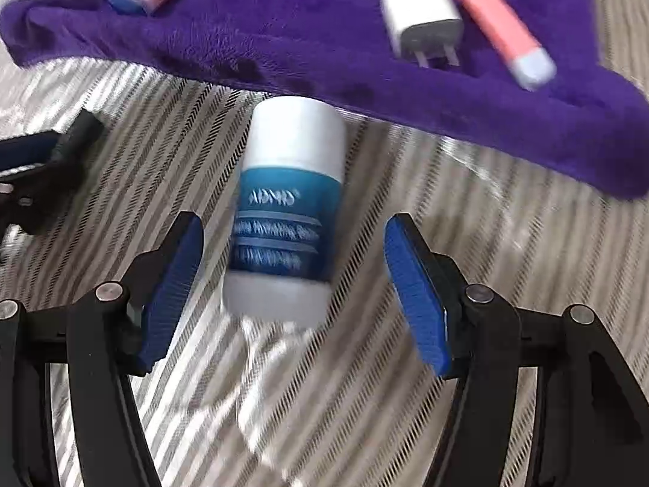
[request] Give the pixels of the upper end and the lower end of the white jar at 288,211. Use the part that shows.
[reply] 299,97 and 277,324
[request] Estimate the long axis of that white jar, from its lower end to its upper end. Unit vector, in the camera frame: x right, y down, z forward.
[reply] [0.07, -1.00, 0.07]
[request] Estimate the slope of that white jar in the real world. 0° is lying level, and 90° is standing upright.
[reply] 3°
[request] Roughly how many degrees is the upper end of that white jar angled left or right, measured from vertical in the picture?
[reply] 6° right
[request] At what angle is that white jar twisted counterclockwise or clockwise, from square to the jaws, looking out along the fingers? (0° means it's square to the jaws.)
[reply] 6° clockwise
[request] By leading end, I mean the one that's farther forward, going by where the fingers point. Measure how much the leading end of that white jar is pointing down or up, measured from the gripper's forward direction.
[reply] 53° up
